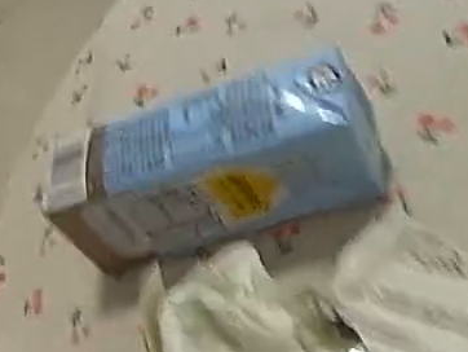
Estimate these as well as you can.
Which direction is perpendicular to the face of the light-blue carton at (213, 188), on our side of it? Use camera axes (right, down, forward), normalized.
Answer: x=0.02, y=0.78, z=-0.62
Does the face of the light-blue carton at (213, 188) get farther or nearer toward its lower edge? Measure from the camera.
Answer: farther
